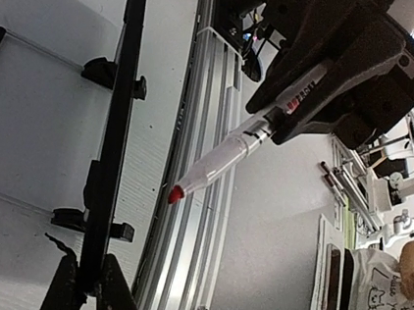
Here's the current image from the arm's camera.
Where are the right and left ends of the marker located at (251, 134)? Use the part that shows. (329, 61) and (167, 200)
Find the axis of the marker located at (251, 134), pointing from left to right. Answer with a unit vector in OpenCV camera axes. x=0.68, y=-0.51, z=0.53
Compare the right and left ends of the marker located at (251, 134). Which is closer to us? Left.
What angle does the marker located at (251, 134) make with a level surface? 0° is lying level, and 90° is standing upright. 18°.
